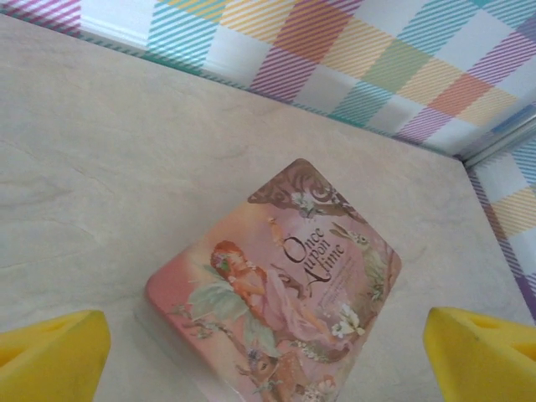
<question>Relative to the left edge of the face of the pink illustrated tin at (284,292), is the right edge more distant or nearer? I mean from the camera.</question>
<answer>More distant.</answer>
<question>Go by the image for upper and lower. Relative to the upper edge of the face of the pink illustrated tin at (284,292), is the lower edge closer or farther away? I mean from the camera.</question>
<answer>Closer.</answer>
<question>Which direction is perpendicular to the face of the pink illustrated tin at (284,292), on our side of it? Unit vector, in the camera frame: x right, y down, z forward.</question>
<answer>(0.45, -0.47, -0.76)</answer>
